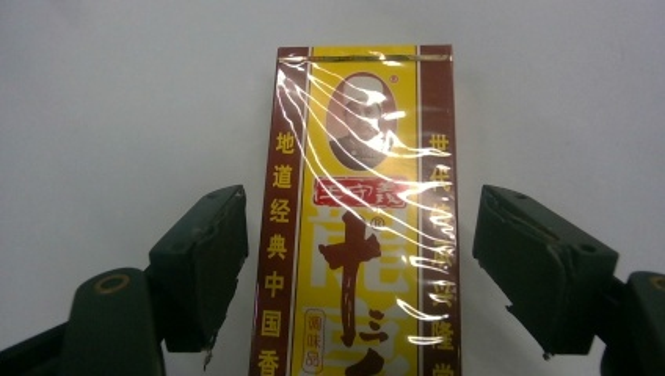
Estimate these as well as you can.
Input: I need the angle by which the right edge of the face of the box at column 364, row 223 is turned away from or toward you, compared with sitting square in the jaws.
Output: Toward by 5 degrees.
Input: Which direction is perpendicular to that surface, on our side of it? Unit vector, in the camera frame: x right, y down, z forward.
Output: [-0.08, -0.22, -0.97]
